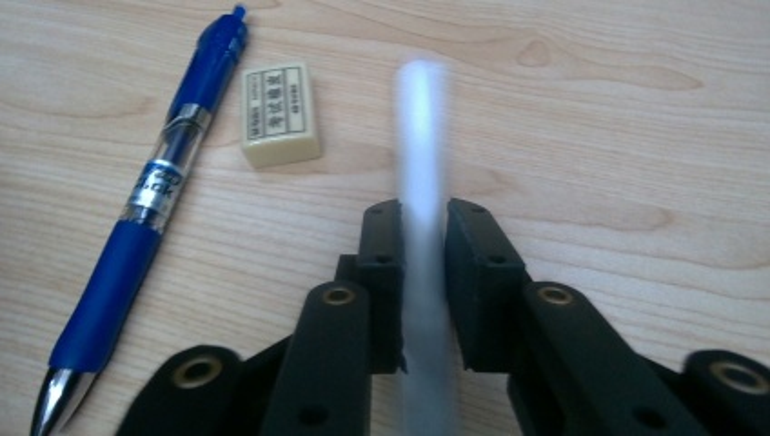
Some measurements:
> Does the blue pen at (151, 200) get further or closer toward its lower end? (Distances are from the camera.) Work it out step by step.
Ends: lower (45, 435); upper (240, 5)
Axis, upper to lower (right, down, forward): [-0.14, 0.89, -0.43]
Result: closer
